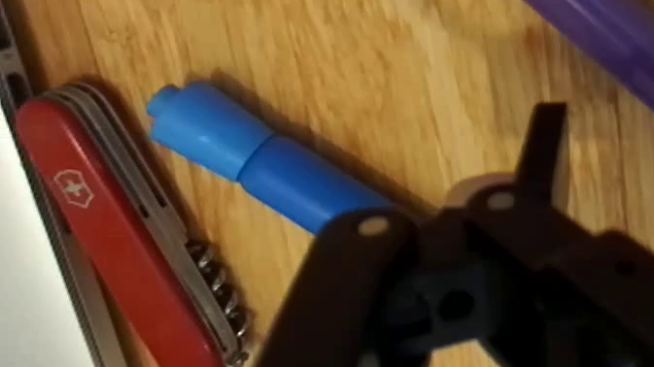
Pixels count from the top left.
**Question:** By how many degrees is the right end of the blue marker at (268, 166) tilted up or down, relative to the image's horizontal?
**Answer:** 30° down

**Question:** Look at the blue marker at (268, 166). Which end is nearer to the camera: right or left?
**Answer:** the right end

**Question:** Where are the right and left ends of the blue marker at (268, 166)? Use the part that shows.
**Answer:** (375, 227) and (151, 97)

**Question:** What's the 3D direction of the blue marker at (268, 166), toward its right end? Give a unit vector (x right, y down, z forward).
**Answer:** x=0.83, y=0.53, z=-0.15

